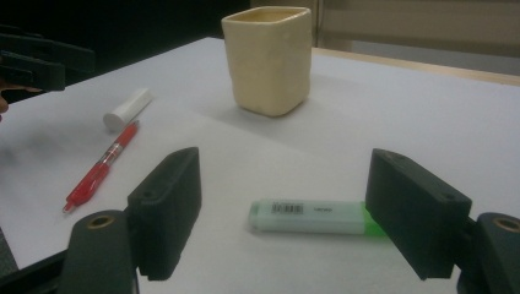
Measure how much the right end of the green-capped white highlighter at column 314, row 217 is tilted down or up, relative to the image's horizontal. 3 degrees down
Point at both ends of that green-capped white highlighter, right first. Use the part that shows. column 386, row 220 and column 248, row 213
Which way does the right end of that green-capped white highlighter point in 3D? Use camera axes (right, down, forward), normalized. x=0.98, y=0.01, z=-0.17
